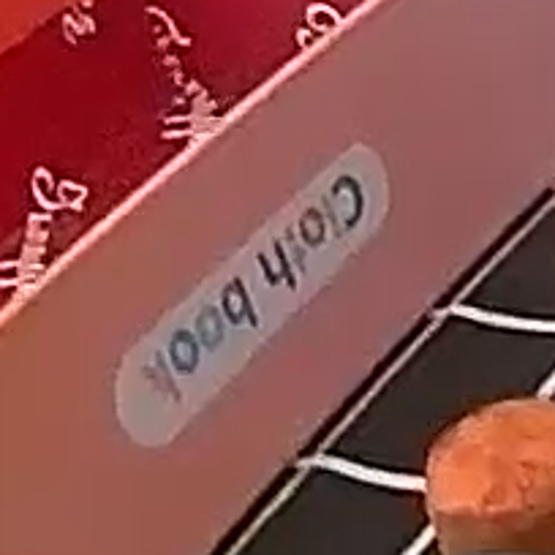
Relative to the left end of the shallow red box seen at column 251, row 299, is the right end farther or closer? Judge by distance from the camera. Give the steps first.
Ends: right column 388, row 169; left column 119, row 433
Axis, left to right (right, down, forward): (0.64, -0.55, 0.54)
Result: farther
